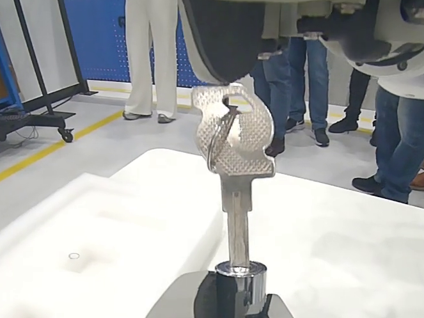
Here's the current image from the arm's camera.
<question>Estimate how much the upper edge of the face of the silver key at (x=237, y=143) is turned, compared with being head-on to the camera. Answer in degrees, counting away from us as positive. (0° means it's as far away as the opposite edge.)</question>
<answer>13</answer>
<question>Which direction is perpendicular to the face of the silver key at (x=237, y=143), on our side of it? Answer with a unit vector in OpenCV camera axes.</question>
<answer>[-0.06, -0.19, -0.98]</answer>
